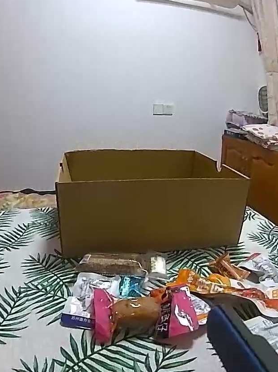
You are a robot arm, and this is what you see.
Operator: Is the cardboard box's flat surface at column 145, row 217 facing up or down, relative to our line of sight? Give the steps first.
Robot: Normal (right, down, forward): (0.22, 0.34, -0.91)
Result: Down.
